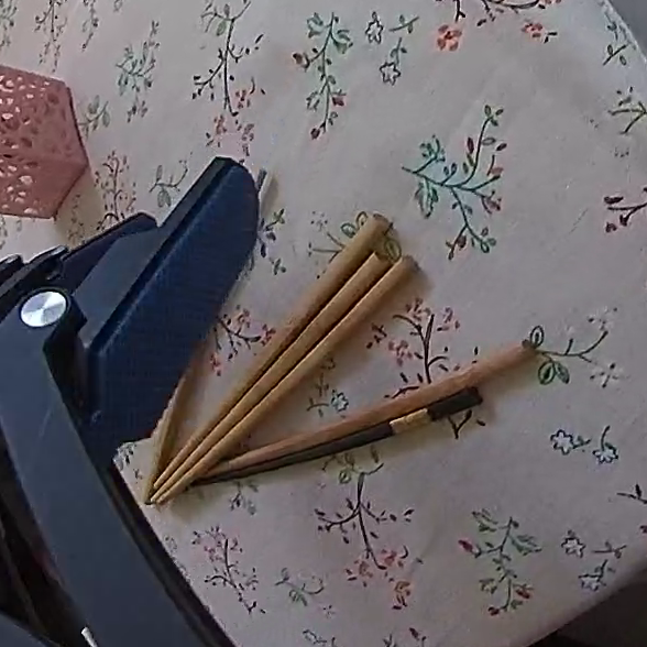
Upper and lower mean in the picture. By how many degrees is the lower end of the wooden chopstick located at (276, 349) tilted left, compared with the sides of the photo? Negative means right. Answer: 39
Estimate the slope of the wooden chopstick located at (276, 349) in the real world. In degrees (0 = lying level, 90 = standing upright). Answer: 0°
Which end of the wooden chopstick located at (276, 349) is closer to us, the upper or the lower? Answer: the upper end
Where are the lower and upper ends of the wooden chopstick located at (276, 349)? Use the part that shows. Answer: (171, 479) and (383, 215)
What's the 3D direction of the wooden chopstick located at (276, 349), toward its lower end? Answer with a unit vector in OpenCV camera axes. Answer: [-0.51, 0.63, 0.58]
